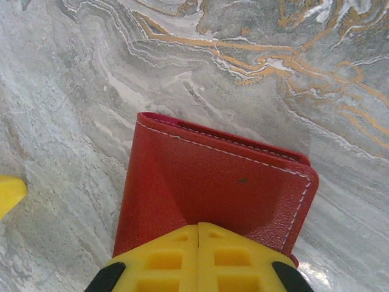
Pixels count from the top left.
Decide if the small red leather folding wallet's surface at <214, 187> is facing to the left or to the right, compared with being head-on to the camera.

left

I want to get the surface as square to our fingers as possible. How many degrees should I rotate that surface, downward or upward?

turn it 16° down

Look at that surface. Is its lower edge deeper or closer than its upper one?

deeper

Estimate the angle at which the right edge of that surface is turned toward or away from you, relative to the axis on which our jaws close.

20° toward

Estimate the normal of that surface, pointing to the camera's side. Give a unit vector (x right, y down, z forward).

[-0.35, 0.16, -0.92]

